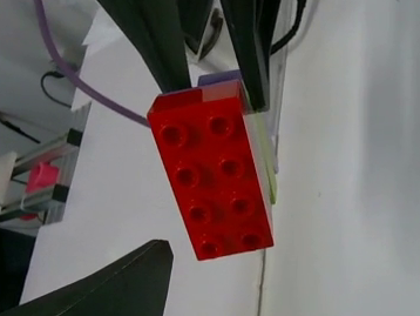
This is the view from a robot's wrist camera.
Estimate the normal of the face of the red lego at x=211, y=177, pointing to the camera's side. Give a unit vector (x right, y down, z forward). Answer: (-0.10, 0.38, -0.92)
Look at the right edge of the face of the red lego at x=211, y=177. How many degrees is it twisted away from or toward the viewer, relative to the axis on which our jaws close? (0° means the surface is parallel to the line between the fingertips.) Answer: 5 degrees away.
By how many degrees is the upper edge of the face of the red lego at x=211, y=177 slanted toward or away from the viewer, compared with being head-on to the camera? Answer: 25 degrees toward.
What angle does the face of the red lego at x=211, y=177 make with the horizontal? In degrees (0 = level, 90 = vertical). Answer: 63 degrees.
